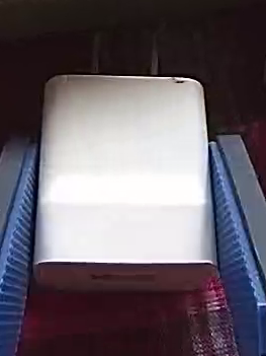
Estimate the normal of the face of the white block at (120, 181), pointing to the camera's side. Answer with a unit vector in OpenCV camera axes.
(0.07, -0.37, -0.93)
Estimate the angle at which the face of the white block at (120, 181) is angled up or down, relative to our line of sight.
Up by 21°.
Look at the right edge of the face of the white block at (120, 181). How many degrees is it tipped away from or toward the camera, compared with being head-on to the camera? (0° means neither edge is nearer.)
Away from the camera by 3°.
